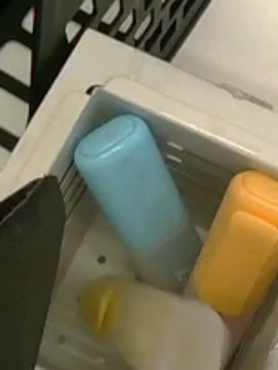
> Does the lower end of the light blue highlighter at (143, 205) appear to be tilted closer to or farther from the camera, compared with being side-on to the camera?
Farther from the camera.
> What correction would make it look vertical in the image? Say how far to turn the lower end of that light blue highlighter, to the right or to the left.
Turn it to the left by 27 degrees.
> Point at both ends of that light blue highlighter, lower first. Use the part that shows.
(186, 288) and (102, 124)
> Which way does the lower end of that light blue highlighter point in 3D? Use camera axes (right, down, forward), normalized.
[0.35, 0.69, 0.63]
